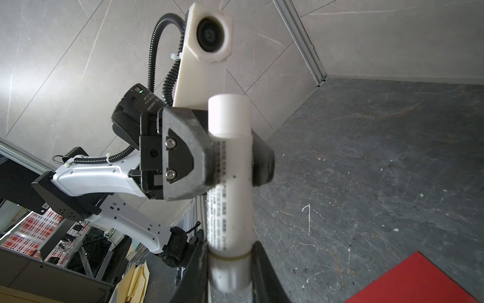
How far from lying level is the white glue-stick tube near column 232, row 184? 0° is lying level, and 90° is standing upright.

36 degrees.

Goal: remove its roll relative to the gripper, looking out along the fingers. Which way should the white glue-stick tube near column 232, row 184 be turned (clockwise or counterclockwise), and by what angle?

Turn it 1 degree counterclockwise.

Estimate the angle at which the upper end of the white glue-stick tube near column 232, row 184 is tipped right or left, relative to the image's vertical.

1 degree right.

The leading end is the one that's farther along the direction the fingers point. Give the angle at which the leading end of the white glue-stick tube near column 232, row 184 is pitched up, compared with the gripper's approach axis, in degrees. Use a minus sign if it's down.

62

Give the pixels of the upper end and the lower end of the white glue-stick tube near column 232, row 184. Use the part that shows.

column 233, row 94 and column 229, row 292

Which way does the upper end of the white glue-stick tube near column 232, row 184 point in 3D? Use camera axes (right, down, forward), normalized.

[0.02, -1.00, 0.03]

